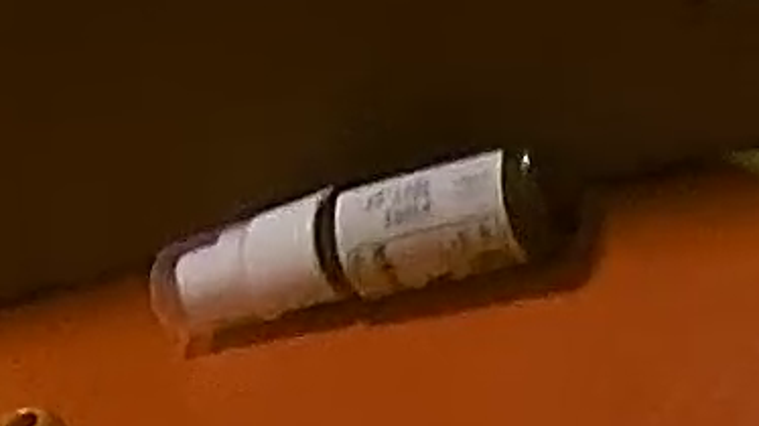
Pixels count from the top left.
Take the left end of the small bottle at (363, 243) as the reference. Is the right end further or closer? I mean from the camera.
closer
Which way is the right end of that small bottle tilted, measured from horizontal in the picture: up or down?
up
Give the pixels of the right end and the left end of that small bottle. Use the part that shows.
(578, 194) and (153, 301)
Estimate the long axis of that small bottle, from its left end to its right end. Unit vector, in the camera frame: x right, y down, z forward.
(0.85, -0.18, -0.50)
